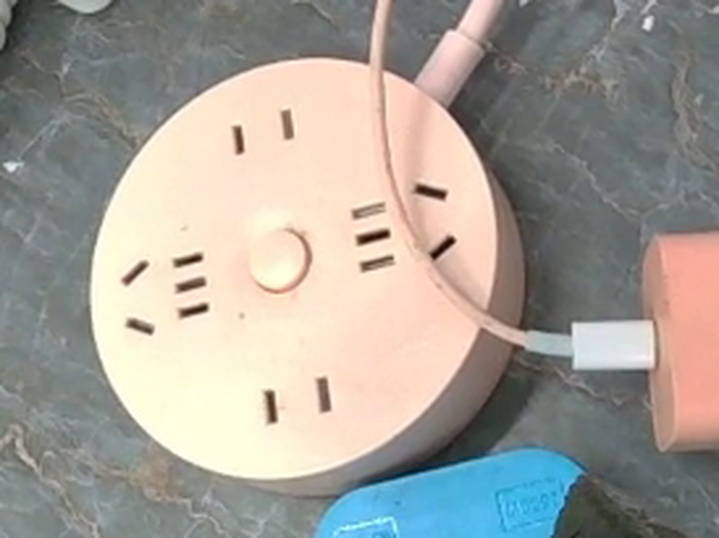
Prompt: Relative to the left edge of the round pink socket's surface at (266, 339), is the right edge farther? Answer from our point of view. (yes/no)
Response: no

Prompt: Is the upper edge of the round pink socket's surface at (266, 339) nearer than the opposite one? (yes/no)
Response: no

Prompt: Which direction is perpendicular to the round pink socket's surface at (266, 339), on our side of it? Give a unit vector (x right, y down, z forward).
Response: (-0.32, -0.29, -0.90)

